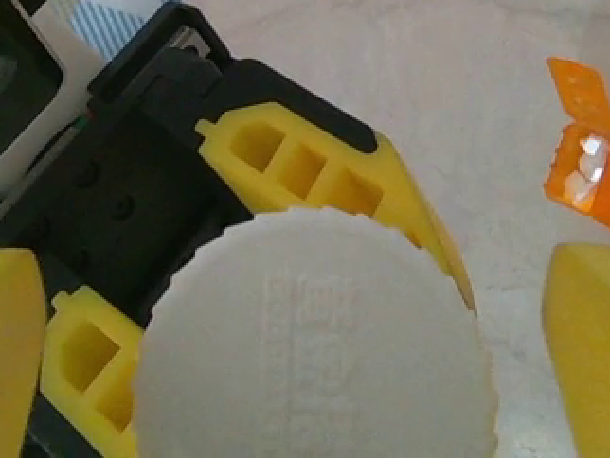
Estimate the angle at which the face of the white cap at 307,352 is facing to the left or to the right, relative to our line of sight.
To the left by 6 degrees
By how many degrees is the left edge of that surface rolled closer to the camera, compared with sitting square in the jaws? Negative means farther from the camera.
-7
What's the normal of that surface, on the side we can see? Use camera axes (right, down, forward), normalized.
[-0.10, -0.09, -0.99]
